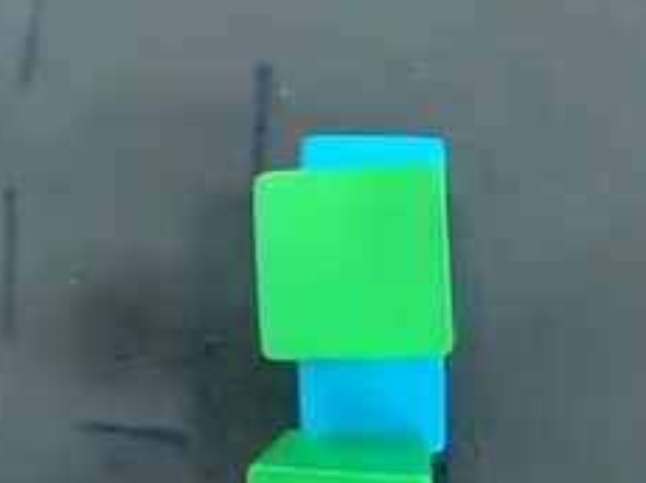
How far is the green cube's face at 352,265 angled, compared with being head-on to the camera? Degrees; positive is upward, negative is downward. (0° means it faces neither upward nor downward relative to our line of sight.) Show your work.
Normal (right, down, forward): x=-0.14, y=-0.09, z=-0.99
Result: 3
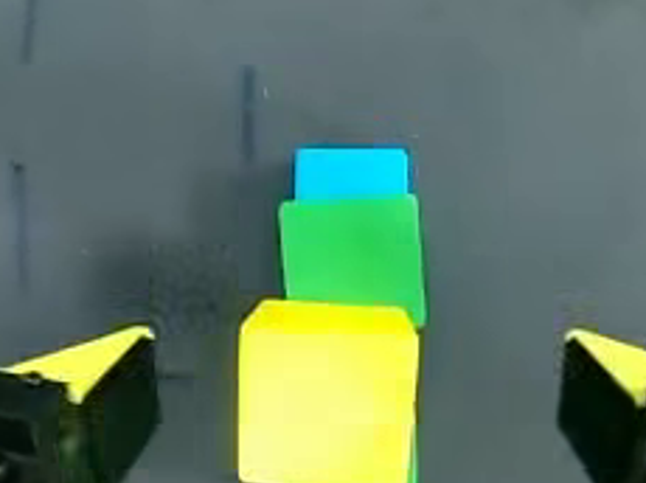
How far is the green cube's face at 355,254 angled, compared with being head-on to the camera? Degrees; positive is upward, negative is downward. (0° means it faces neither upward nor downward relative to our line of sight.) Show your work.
Normal (right, down, forward): x=-0.02, y=0.05, z=-1.00
Result: -4
